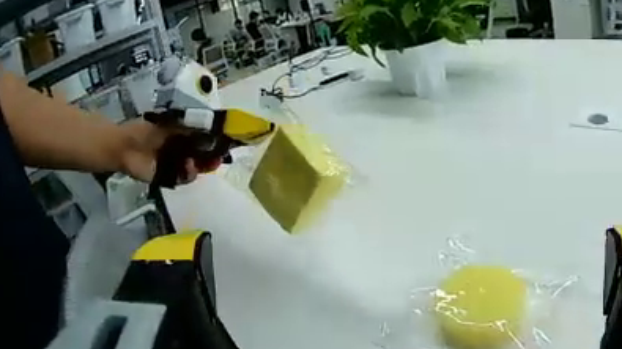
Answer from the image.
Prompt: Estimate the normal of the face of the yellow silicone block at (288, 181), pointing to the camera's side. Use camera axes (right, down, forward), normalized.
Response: x=-0.69, y=-0.02, z=-0.72

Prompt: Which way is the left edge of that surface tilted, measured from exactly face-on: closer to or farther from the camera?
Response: farther

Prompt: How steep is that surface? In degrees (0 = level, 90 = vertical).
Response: 55°

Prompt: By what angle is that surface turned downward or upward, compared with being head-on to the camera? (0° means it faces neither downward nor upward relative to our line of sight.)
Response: 0°

